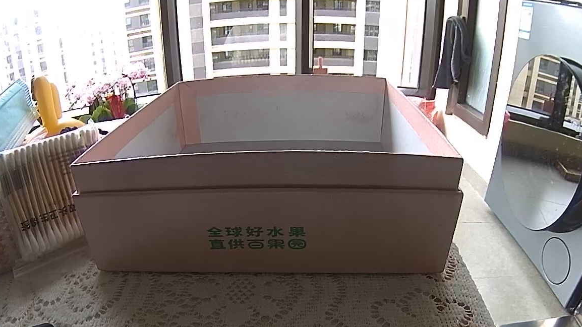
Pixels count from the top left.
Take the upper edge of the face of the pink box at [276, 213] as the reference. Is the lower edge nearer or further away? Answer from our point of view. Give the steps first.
Normal (right, down, forward): (-0.04, 0.37, -0.93)
Result: further away
